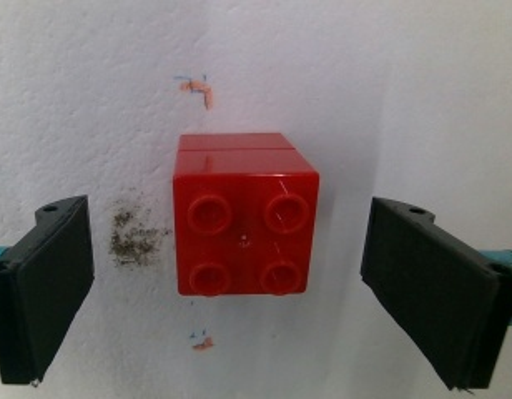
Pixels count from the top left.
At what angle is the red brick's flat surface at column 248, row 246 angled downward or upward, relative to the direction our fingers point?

0 degrees

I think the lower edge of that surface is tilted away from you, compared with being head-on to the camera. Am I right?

yep

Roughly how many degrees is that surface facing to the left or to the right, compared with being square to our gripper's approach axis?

0 degrees

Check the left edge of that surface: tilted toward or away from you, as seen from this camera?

toward

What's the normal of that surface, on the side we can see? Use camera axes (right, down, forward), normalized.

[0.16, 0.32, -0.93]

